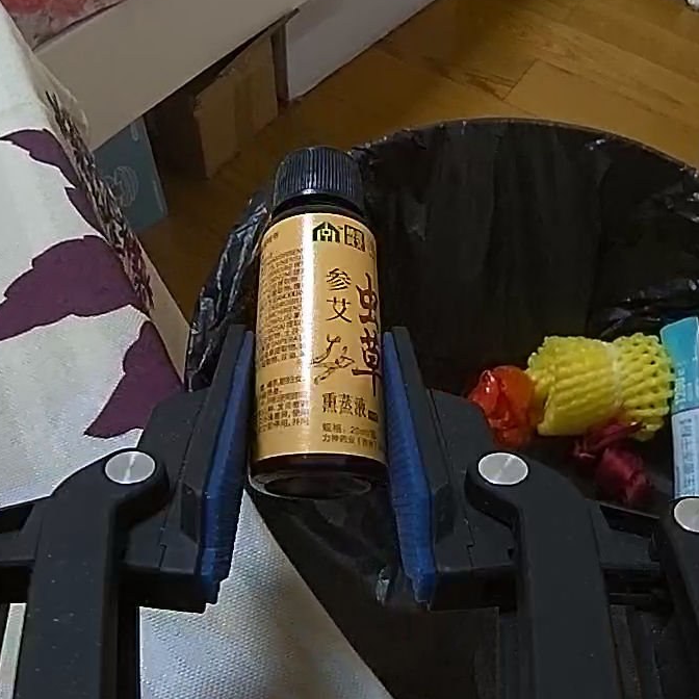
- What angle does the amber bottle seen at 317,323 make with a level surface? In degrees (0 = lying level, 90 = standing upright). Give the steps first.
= Ends: upper 314,148; lower 321,497
Axis, lower to upper (right, down, forward): (-0.04, -0.90, 0.43)
Up: (0.07, -0.49, -0.87)
Result: 4 deg
